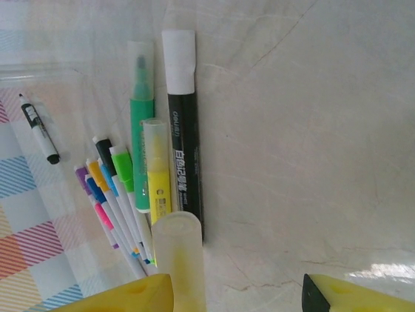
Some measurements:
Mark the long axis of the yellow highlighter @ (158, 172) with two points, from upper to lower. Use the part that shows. (155, 119) and (161, 224)
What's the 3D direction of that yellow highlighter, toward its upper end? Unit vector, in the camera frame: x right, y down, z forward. x=0.03, y=-0.91, z=-0.40
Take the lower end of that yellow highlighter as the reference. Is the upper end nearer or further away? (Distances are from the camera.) nearer
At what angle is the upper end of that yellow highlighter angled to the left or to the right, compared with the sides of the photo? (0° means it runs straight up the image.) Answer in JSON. {"direction": "left", "degrees": 3}
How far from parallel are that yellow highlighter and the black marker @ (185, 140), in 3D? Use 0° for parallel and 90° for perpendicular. 7 degrees
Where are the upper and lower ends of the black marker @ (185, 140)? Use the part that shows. (175, 30) and (194, 240)
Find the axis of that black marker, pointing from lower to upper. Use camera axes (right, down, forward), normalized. x=-0.06, y=-0.95, z=-0.32
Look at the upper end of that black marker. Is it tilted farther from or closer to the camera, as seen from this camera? closer
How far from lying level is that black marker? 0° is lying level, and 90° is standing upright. 1 degree
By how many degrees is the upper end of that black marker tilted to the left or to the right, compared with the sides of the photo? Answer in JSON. {"direction": "left", "degrees": 5}
